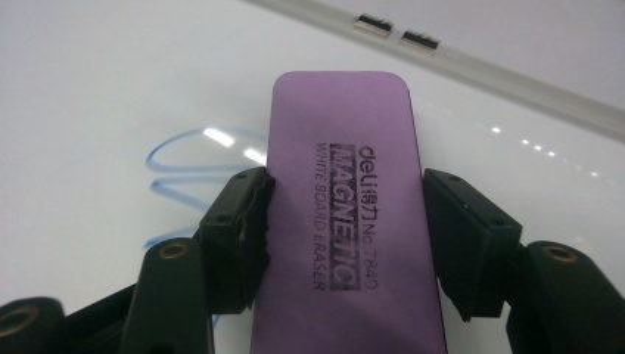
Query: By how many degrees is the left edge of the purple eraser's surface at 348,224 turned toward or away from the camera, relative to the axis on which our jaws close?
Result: 1 degree away
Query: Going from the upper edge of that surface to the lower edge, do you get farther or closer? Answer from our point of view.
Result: closer
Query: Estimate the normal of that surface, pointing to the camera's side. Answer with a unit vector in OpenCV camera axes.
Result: x=-0.01, y=-0.40, z=-0.92
